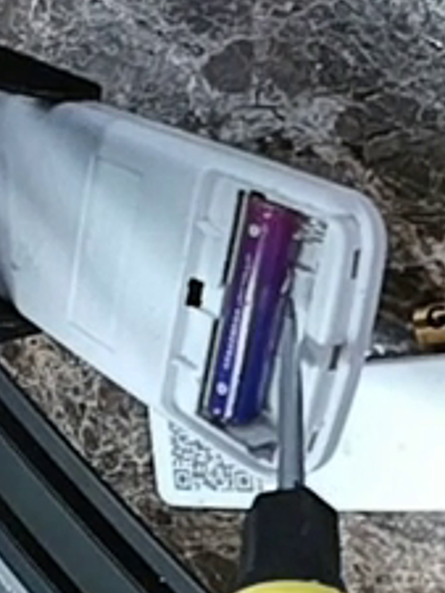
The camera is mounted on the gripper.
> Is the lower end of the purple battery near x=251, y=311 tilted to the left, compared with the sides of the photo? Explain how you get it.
Ends: lower x=226, y=424; upper x=276, y=197
Result: yep
